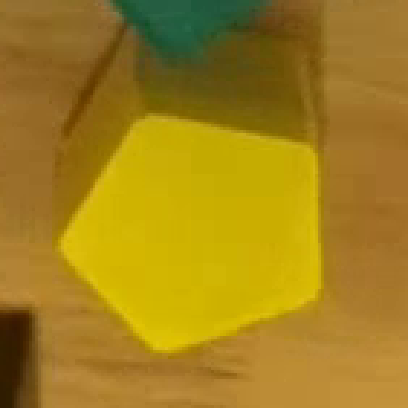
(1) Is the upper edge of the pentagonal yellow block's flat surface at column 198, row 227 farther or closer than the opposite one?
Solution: closer
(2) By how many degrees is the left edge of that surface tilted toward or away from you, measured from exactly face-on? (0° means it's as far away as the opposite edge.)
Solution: 0 deg
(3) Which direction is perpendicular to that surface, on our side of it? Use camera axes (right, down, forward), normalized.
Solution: (0.01, 0.45, -0.89)
